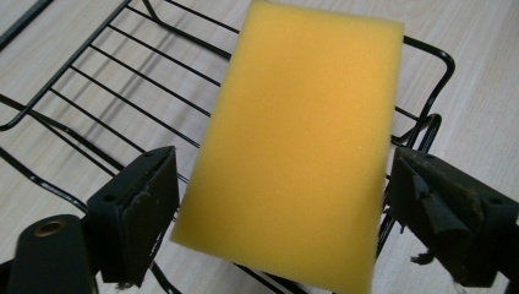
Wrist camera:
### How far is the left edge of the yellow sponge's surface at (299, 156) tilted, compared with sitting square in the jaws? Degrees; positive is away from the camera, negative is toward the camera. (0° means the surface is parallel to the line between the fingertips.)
5

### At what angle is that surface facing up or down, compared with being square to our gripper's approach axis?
32° up

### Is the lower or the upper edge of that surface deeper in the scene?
the upper edge

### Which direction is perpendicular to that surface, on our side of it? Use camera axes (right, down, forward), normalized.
x=-0.08, y=-0.25, z=-0.97

